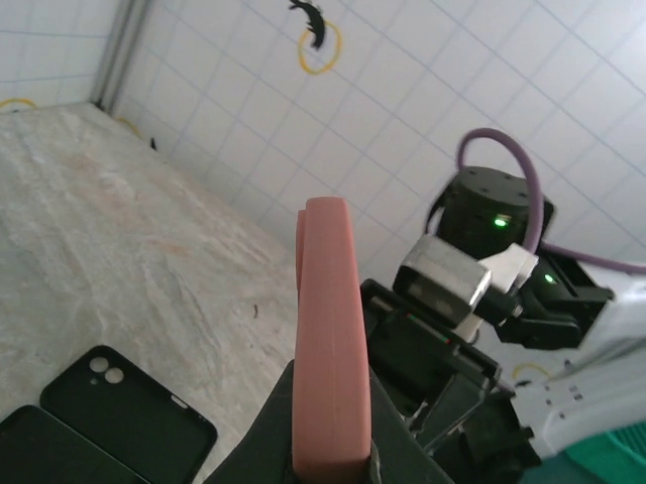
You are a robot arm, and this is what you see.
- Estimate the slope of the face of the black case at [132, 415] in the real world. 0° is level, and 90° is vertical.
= 2°
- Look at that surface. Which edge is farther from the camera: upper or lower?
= the upper edge
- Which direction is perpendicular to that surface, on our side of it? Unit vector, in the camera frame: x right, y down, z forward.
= [0.56, -0.71, -0.43]
